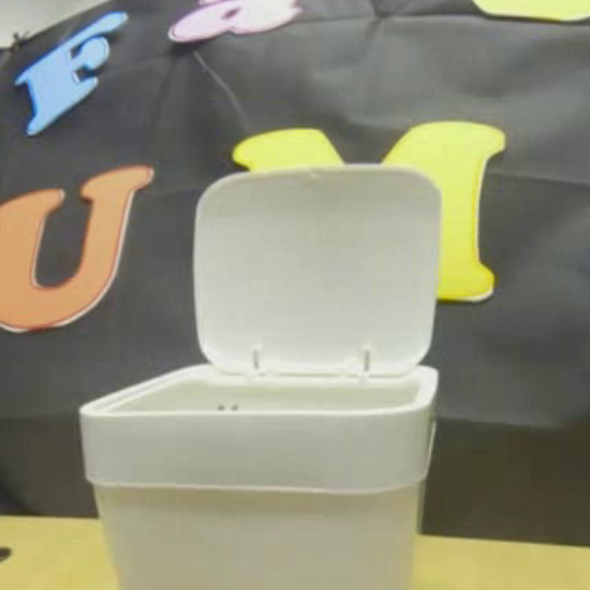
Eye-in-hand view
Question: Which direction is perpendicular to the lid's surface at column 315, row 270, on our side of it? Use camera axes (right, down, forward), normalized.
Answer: [-0.26, 0.02, -0.97]

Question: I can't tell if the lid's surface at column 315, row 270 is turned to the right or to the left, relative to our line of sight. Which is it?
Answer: Left

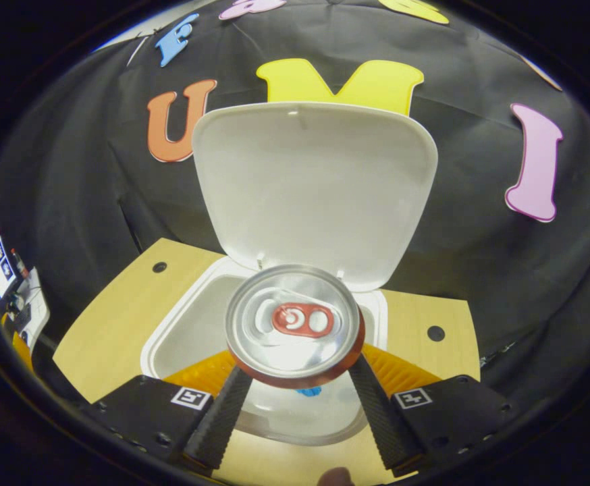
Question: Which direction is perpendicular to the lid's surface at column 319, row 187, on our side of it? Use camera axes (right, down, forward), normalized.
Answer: [-0.31, 0.61, -0.73]

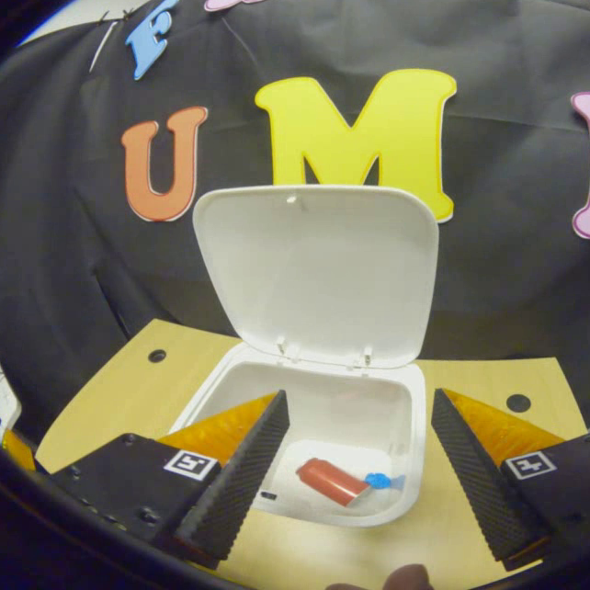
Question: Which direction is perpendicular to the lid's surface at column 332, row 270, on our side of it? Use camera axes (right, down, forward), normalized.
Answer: [-0.33, 0.60, -0.73]

